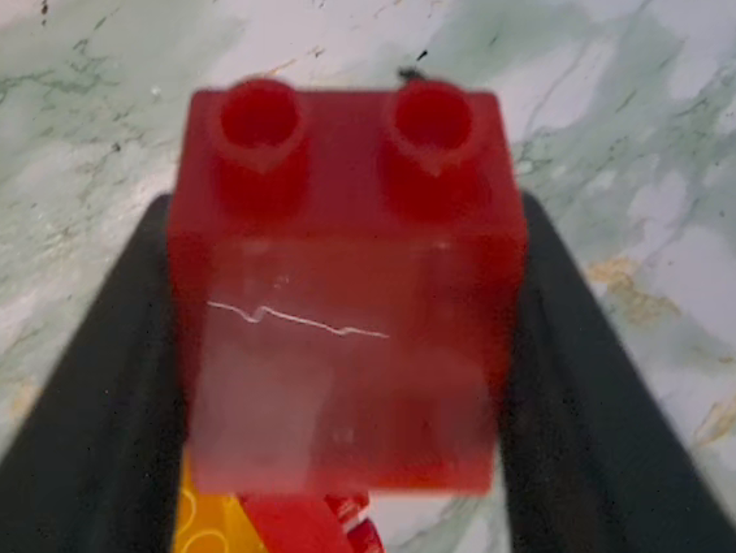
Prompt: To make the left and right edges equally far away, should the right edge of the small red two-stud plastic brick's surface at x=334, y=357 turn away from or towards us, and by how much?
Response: Turn it 2 deg towards us

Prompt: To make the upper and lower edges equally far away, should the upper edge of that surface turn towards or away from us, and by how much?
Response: Turn it 53 deg away from us

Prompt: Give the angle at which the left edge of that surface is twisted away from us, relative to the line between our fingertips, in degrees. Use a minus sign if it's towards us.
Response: -1

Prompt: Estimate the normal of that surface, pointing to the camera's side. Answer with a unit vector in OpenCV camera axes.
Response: [0.05, 0.76, -0.65]

